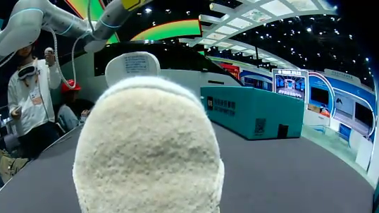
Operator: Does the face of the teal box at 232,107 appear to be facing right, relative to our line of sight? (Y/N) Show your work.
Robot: Normal (right, down, forward): x=-0.95, y=0.02, z=-0.31
Result: N
